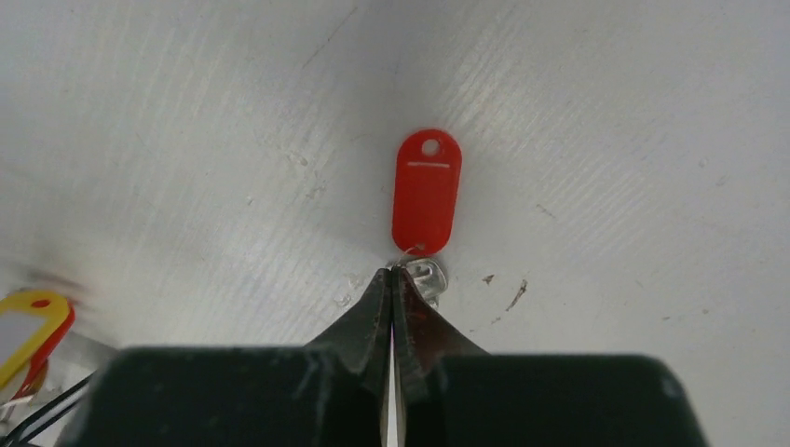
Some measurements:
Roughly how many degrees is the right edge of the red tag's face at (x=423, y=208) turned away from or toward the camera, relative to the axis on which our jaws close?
Away by 1 deg.
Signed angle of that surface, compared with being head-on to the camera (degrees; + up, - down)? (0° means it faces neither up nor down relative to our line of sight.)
-29
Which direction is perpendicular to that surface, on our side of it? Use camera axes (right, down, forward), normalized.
[0.01, 0.52, -0.85]
